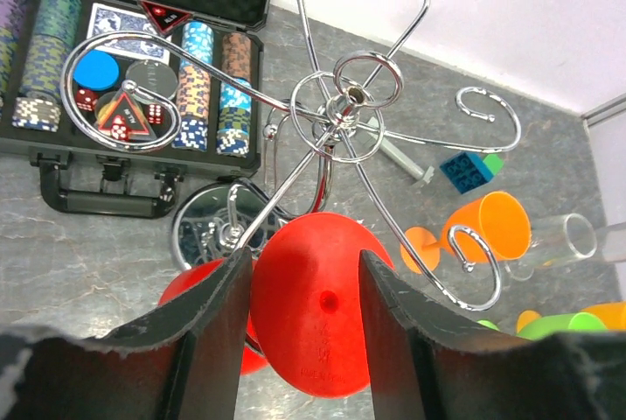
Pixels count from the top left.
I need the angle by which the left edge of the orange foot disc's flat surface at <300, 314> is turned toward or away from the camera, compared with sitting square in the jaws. 23 deg toward the camera.
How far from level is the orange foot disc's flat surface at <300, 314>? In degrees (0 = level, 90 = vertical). 1 deg.
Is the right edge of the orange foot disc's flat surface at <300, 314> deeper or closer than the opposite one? Deeper.
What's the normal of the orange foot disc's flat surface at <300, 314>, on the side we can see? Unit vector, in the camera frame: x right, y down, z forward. [0.38, -0.26, -0.89]
